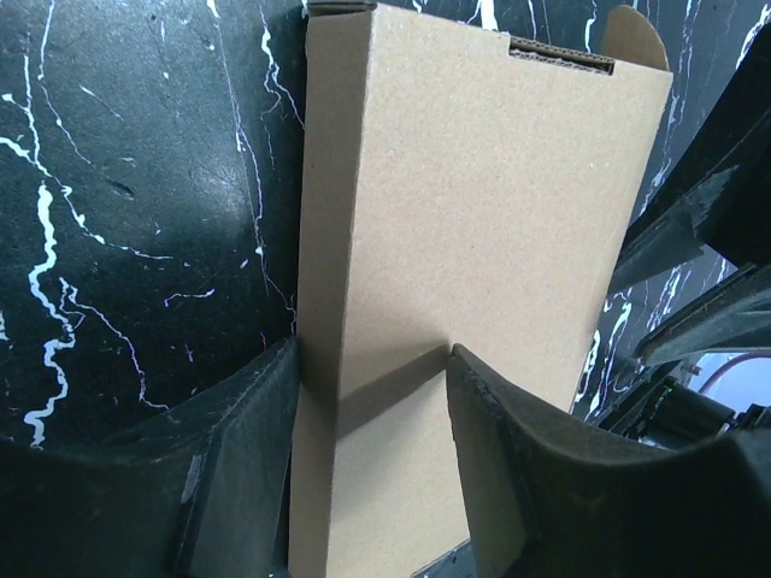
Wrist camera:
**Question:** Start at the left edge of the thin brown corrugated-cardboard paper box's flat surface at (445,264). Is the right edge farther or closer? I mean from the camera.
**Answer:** farther

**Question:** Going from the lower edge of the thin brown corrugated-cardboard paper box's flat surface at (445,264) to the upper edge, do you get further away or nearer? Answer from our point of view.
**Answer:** nearer

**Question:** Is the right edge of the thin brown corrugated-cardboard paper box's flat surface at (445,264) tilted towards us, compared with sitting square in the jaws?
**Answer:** nope

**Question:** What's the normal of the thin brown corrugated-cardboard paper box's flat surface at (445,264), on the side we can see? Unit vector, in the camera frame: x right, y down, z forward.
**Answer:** x=0.60, y=0.36, z=-0.72

